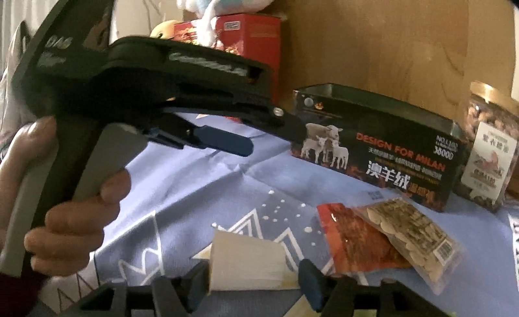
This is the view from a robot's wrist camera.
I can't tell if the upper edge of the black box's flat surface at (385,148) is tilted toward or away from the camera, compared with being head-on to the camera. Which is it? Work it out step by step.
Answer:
Normal (right, down, forward): x=-0.59, y=0.33, z=-0.73
Result: toward
